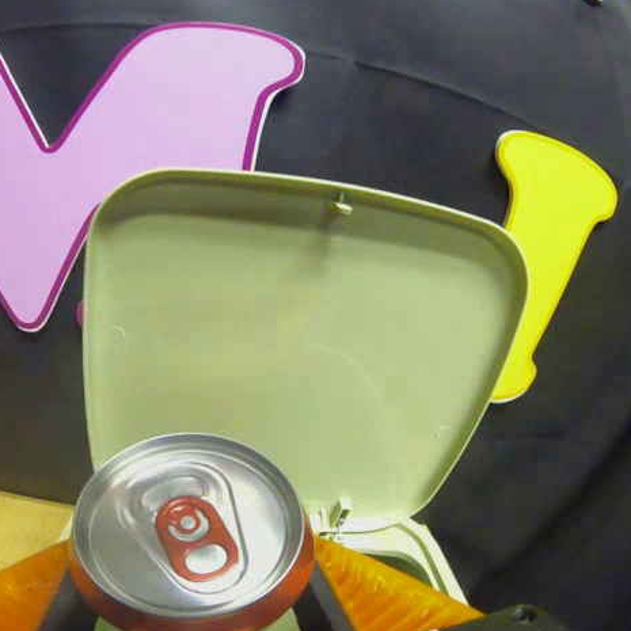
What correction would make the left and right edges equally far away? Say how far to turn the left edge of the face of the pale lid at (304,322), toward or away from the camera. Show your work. Normal (right, down, forward): (0.19, 0.31, -0.93)
Result: turn it away from the camera by 10 degrees
